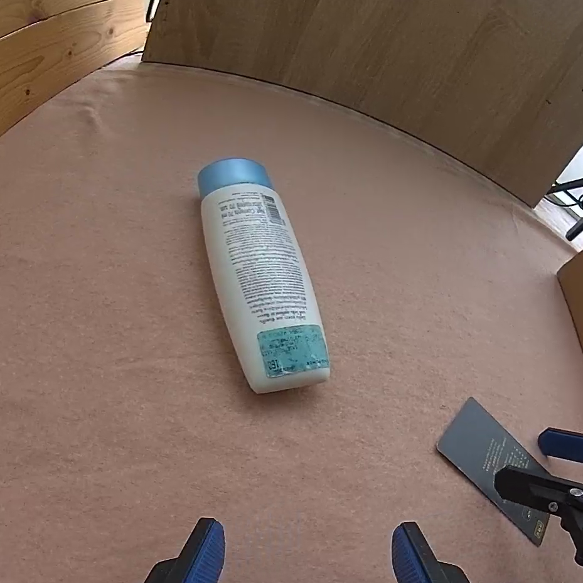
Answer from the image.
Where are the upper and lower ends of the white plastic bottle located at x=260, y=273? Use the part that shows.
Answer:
x=227, y=157 and x=293, y=391
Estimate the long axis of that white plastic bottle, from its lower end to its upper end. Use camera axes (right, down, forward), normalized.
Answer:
x=-0.26, y=-0.84, z=0.48
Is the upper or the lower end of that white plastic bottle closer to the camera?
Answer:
lower
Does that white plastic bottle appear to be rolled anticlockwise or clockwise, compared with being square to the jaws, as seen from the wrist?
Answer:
anticlockwise
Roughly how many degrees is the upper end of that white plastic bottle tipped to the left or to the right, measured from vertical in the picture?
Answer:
left by 16°
